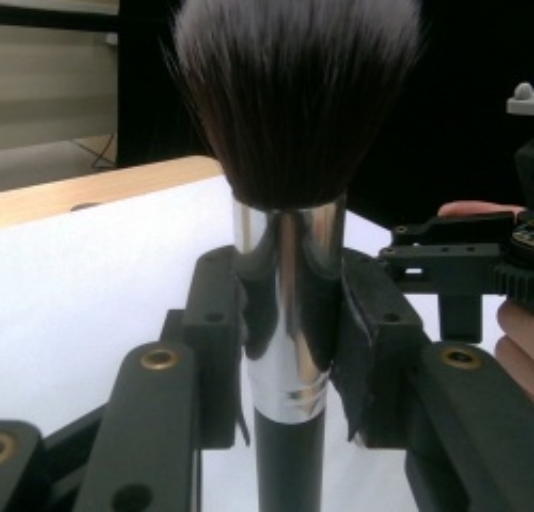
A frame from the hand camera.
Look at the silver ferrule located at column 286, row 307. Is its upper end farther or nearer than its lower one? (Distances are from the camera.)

nearer

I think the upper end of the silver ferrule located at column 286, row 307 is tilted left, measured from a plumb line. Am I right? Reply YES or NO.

YES

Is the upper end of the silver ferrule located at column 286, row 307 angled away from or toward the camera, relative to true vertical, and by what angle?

3 degrees away

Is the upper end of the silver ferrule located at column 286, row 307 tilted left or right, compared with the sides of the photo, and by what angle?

1 degree left

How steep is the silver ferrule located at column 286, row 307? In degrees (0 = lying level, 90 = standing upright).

73 degrees

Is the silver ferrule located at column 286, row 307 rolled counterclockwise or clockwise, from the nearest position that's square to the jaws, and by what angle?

3 degrees counterclockwise

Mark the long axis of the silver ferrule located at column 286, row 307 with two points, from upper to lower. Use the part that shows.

column 284, row 197 and column 288, row 423

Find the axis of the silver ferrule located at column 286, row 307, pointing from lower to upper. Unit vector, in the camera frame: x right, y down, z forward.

x=-0.03, y=-0.92, z=-0.40

